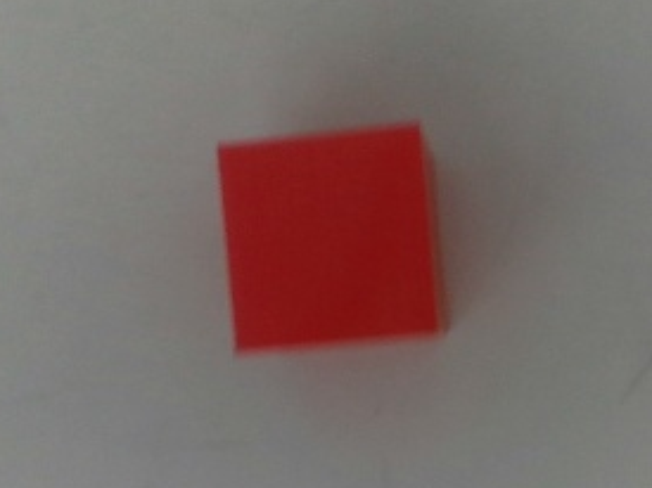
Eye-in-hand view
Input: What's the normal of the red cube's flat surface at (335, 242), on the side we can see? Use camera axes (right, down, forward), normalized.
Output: [-0.13, -0.05, -0.99]
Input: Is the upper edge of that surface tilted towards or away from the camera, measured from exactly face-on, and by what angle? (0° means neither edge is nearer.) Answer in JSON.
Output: {"direction": "away", "degrees": 3}
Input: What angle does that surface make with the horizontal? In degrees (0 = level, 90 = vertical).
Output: 3 deg
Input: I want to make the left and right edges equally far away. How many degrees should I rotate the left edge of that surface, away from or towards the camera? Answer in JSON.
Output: {"turn": "towards", "degrees": 7}
